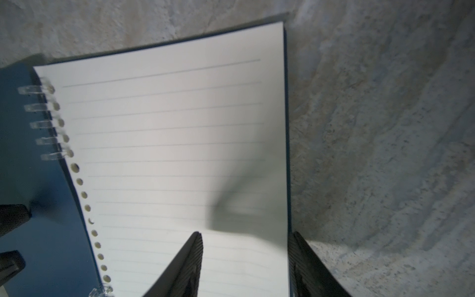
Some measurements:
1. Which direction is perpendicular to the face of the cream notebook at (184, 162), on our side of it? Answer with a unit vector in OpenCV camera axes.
x=-0.15, y=0.27, z=-0.95
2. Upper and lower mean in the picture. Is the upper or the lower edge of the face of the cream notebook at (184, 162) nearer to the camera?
the upper edge
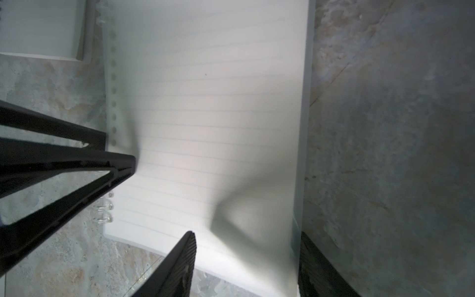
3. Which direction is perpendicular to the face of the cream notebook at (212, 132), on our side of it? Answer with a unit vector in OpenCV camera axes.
x=-0.31, y=0.09, z=-0.95
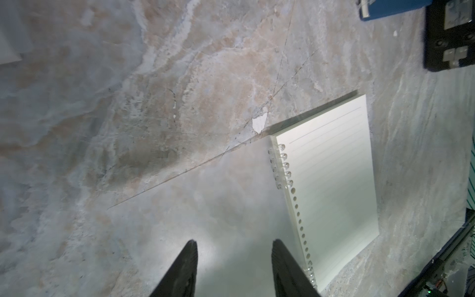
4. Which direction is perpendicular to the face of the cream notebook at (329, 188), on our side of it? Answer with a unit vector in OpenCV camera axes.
x=0.39, y=0.14, z=-0.91
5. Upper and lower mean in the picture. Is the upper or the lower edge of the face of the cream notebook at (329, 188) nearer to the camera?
the upper edge
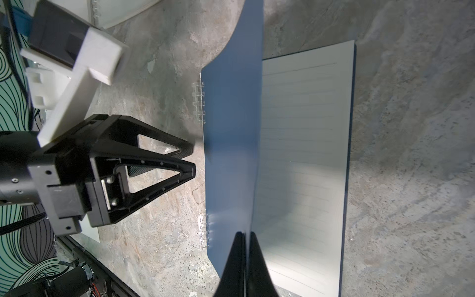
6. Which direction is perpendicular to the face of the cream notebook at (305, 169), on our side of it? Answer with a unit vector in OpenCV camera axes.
x=-0.47, y=0.13, z=-0.87
